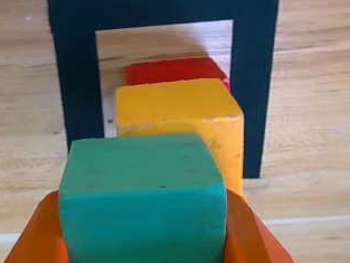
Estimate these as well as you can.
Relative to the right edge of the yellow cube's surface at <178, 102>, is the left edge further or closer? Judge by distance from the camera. further
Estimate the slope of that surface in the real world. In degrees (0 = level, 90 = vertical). 87°
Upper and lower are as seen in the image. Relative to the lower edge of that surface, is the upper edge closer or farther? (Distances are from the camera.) farther
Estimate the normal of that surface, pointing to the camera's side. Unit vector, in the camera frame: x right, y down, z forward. (-0.09, -0.90, -0.44)
